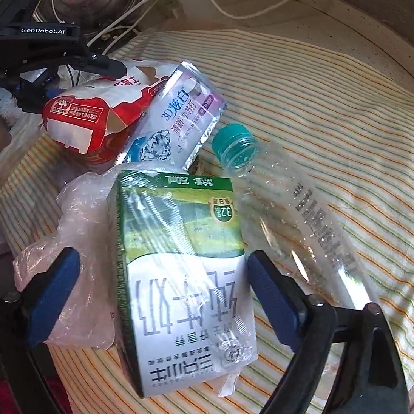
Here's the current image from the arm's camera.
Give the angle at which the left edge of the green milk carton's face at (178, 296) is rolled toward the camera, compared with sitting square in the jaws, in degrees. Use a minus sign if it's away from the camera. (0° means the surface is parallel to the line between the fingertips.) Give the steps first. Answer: Normal (right, down, forward): x=0.45, y=-0.26, z=-0.86
Line between the fingertips: x=0.98, y=-0.01, z=0.20
Result: 16
